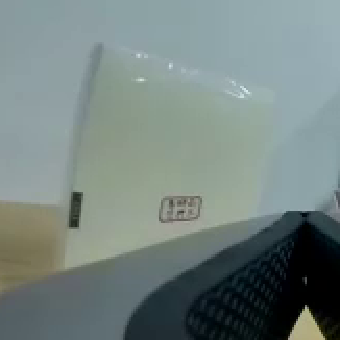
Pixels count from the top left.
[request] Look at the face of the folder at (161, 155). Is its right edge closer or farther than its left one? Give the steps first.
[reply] Normal (right, down, forward): [0.45, 0.30, -0.84]
Result: farther
